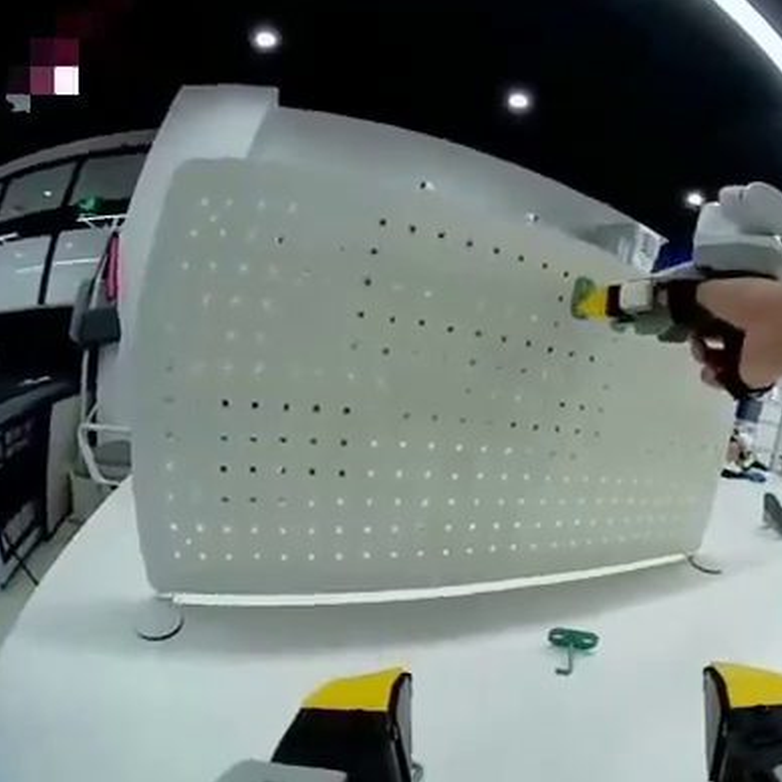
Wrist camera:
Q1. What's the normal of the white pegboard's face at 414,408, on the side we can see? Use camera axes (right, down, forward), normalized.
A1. [0.21, 0.12, -0.97]

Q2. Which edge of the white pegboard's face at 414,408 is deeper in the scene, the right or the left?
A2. Right.

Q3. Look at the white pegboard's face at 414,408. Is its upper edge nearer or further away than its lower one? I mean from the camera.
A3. Nearer.

